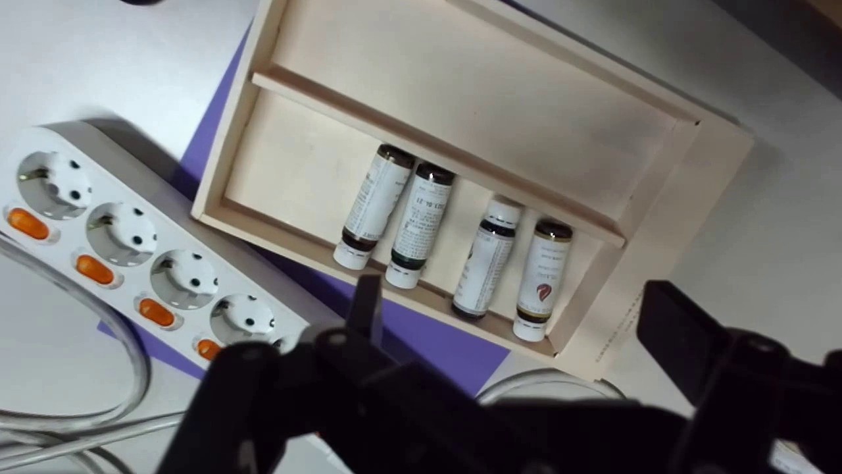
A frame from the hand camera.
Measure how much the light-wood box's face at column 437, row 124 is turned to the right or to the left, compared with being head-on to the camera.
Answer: Right by 3°.
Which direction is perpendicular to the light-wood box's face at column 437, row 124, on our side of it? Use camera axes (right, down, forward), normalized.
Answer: (0.02, 0.31, -0.95)
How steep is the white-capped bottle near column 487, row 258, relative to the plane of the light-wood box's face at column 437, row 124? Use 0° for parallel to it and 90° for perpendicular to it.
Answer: 3°.
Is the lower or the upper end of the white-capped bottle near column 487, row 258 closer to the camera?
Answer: Upper.
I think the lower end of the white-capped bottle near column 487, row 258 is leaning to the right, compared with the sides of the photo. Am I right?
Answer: No.
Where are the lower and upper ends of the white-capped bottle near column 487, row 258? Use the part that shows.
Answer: column 464, row 317 and column 511, row 199
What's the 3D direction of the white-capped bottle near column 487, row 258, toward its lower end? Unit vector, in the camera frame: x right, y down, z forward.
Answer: (-0.33, 0.91, 0.24)
